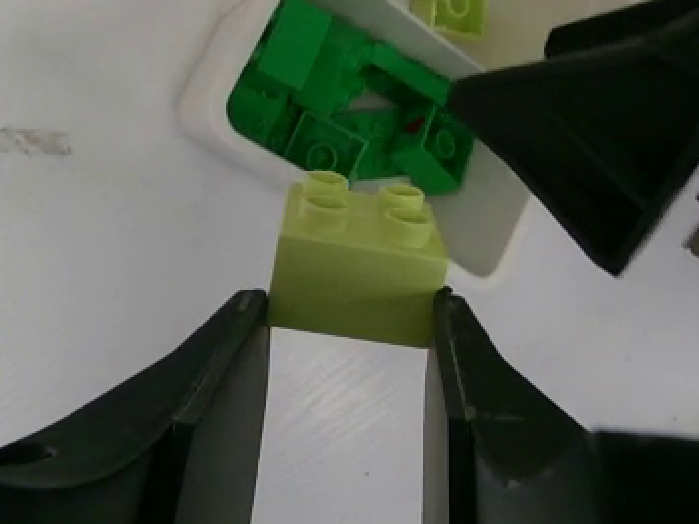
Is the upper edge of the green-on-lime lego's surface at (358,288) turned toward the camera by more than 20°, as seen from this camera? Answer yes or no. Yes.
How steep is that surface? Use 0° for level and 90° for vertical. 35°.
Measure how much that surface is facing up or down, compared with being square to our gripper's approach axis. 23° up.
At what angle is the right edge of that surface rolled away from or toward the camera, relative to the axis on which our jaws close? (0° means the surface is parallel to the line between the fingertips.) 3° away.
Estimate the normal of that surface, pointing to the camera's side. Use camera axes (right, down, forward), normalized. (0.03, 0.51, -0.86)
